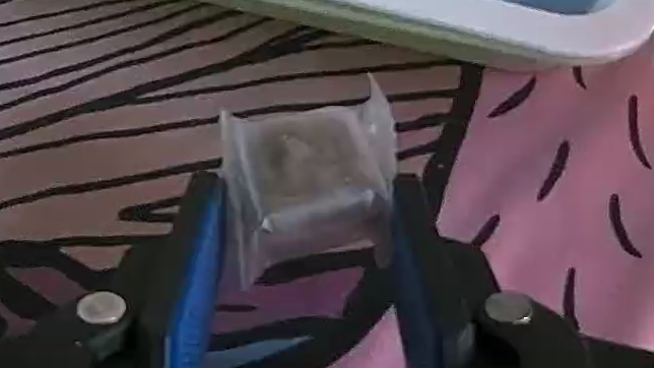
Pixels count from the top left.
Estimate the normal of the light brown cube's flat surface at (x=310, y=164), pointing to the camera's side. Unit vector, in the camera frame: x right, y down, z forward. [0.08, -0.57, -0.82]
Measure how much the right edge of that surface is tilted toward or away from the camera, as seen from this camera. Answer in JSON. {"direction": "away", "degrees": 4}
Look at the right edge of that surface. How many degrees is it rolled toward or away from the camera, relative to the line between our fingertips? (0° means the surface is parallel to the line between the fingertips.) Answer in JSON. {"direction": "away", "degrees": 3}
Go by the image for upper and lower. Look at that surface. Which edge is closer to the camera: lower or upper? The lower edge
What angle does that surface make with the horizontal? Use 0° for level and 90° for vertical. 6 degrees
